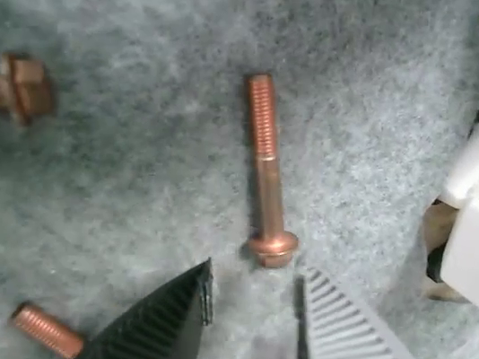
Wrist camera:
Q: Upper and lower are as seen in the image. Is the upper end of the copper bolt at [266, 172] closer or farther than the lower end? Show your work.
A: Ends: upper [259, 74]; lower [274, 267]
Axis, lower to upper (right, down, forward): x=-0.10, y=-0.93, z=-0.37
Result: closer
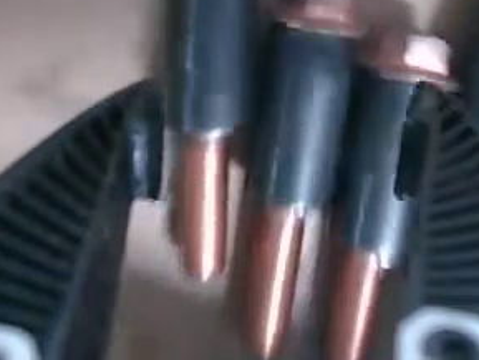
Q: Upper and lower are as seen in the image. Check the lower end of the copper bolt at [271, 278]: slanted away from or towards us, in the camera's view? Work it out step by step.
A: Ends: lower [260, 357]; upper [282, 205]
Axis, upper to lower (right, down, forward): x=-0.14, y=0.93, z=0.34
Result: away
